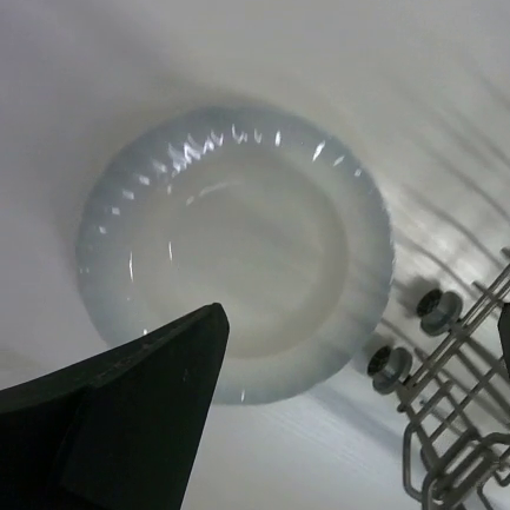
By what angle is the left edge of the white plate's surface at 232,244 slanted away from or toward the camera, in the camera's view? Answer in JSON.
{"direction": "away", "degrees": 6}
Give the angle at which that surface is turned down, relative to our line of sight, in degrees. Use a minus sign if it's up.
10
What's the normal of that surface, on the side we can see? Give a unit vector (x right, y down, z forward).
(-0.05, 0.20, -0.98)
